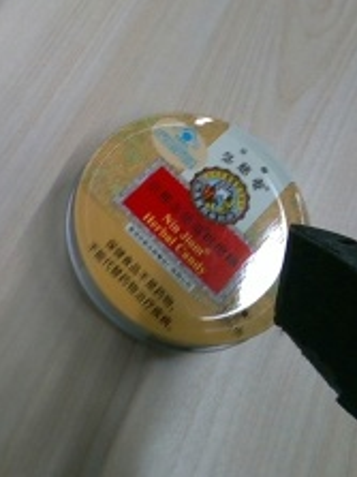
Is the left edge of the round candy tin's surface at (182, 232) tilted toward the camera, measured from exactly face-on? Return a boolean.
True
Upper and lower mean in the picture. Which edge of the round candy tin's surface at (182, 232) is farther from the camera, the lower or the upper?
The upper edge.
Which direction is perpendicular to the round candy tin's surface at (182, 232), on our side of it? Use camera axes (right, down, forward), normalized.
(0.33, -0.29, -0.90)
